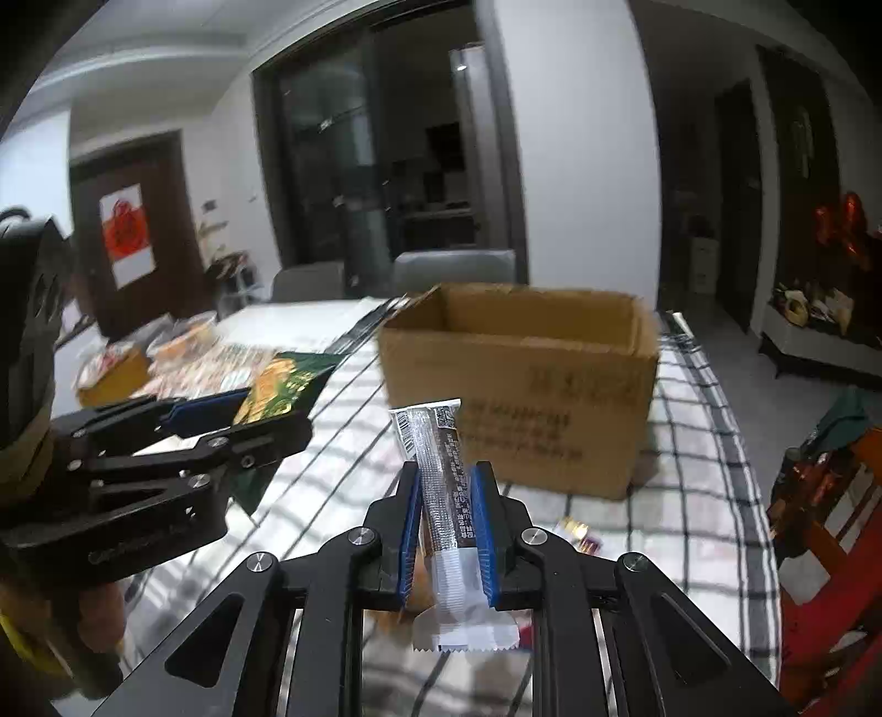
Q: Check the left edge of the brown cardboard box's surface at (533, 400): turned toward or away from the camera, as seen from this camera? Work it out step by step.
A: Normal (right, down, forward): [-0.41, 0.47, -0.78]
Result: Away.
